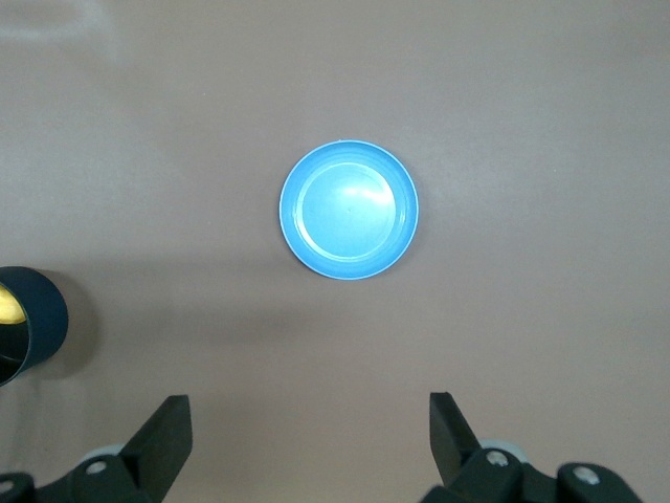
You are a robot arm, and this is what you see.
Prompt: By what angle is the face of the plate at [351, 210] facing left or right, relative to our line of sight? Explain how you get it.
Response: Normal (right, down, forward): (-0.04, 0.09, -1.00)
Result: 0 deg

